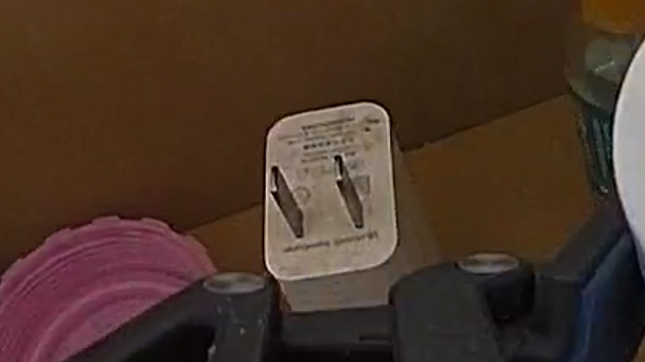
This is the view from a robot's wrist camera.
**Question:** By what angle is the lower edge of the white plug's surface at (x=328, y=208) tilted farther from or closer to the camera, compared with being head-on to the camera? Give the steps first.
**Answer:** Normal (right, down, forward): x=-0.28, y=-0.60, z=-0.75
Result: closer by 37 deg

